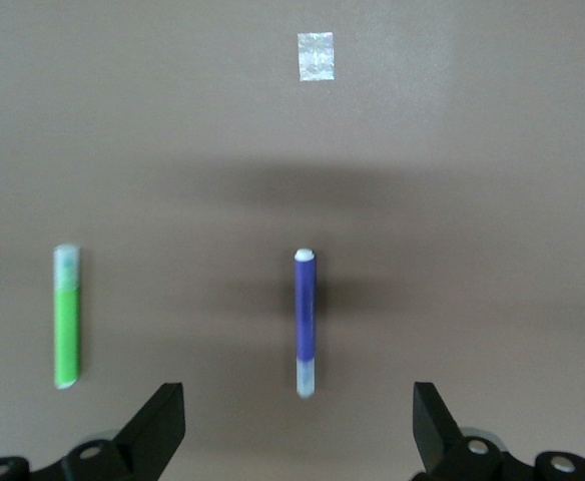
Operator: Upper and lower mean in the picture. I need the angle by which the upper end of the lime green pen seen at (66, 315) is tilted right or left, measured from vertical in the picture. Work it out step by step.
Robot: Ends: upper (66, 245); lower (67, 388)
Result: left by 1°
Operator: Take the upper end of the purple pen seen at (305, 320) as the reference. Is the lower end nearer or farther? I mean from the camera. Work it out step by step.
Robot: Ends: lower (306, 397); upper (304, 248)
Axis, upper to lower (right, down, forward): (0.02, 0.95, 0.31)
Result: farther
